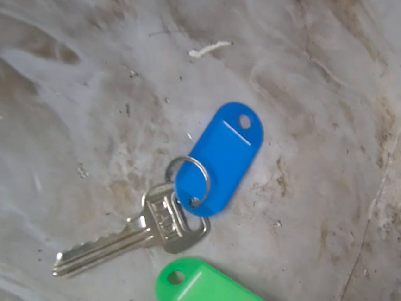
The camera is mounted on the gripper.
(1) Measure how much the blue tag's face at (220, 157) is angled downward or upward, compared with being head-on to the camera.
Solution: 15 degrees upward.
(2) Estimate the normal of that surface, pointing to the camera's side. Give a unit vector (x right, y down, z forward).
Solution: (0.19, -0.26, -0.95)
